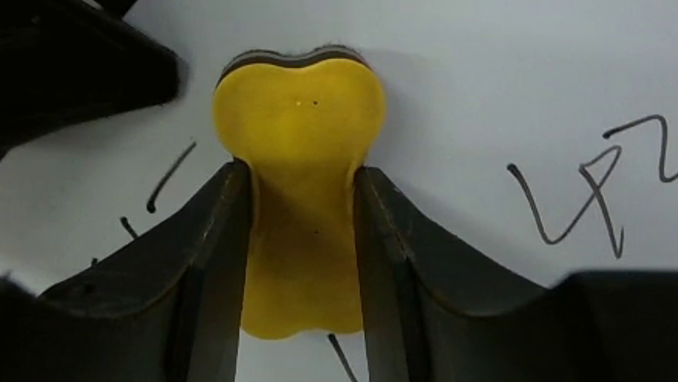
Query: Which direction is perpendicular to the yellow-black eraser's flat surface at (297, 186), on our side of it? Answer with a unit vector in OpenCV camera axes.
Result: x=0.10, y=0.40, z=-0.91
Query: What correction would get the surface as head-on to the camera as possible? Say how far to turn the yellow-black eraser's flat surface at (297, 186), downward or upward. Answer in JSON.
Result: {"turn": "up", "degrees": 23}
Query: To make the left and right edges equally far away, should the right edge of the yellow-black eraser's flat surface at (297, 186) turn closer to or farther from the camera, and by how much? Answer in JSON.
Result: {"turn": "closer", "degrees": 2}
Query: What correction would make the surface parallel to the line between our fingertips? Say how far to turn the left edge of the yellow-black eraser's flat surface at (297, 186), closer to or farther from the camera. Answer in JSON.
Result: {"turn": "farther", "degrees": 3}
